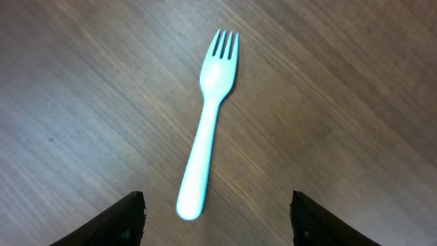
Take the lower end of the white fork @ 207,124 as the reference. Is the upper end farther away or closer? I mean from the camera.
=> Closer
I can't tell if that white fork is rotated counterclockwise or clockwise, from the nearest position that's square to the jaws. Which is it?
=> Clockwise
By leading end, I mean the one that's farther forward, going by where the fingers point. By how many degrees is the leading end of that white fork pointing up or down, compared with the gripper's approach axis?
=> 72 degrees up
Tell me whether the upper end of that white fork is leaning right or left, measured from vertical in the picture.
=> Right
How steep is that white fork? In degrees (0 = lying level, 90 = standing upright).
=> 0 degrees
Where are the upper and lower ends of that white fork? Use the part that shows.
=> 227,30 and 187,220
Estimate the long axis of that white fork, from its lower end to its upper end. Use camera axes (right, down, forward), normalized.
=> [0.21, -0.97, -0.13]
